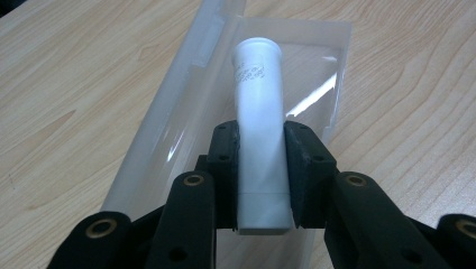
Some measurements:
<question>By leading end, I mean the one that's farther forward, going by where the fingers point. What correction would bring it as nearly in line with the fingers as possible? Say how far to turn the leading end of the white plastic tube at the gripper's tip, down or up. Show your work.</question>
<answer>Ends: upper <264, 38>; lower <262, 234>
Axis, lower to upper (right, down, forward): x=0.05, y=-0.94, z=0.35
Fingers: x=0.00, y=-0.30, z=0.95
Result: turn it down by 52 degrees</answer>
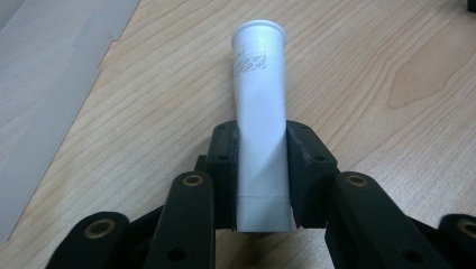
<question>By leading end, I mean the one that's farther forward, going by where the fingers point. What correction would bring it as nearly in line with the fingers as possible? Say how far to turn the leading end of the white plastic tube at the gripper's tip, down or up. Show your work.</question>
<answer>Ends: upper <258, 20>; lower <264, 231>
Axis, lower to upper (right, down, forward): x=-0.01, y=-0.98, z=0.18
Fingers: x=0.00, y=-0.30, z=0.95
Result: turn it down by 62 degrees</answer>
